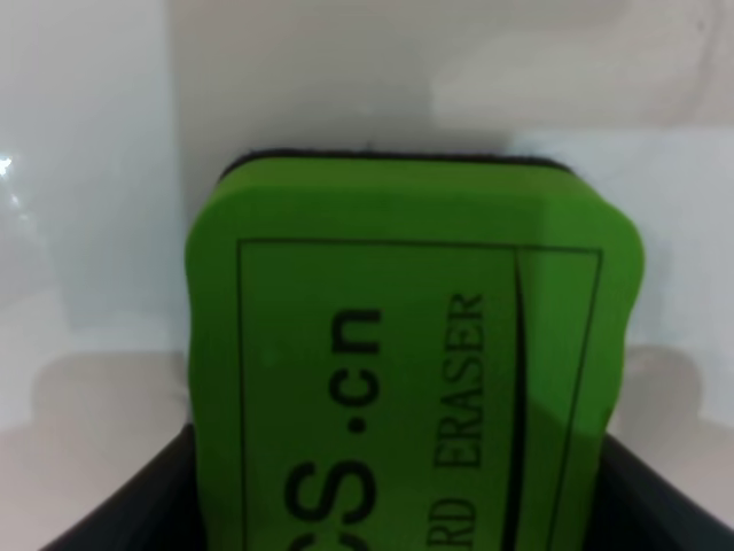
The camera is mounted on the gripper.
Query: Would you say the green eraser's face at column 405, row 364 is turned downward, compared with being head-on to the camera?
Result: yes
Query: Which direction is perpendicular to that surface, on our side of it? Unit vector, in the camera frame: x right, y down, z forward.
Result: [0.04, 0.34, -0.94]
